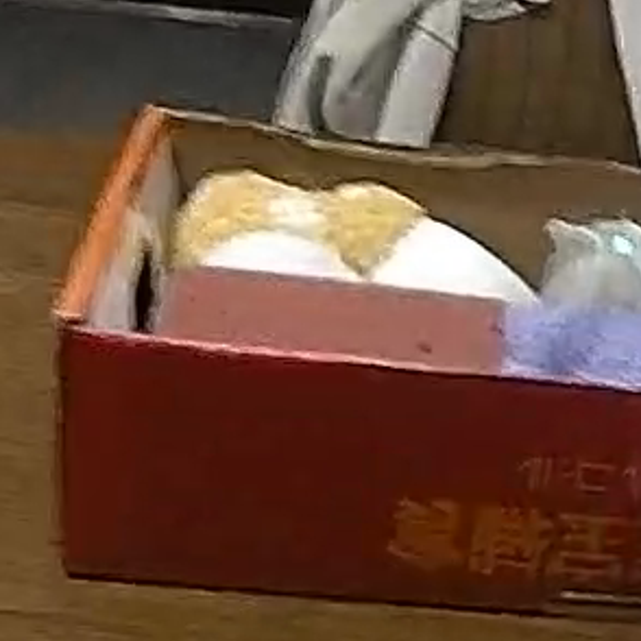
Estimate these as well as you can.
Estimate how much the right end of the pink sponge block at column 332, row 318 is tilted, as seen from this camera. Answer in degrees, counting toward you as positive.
-1
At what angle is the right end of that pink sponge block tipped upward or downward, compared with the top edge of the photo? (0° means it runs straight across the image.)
down by 7 deg
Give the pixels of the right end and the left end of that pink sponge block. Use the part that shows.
column 506, row 340 and column 159, row 298
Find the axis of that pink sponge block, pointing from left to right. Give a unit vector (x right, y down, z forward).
[0.99, 0.12, 0.00]
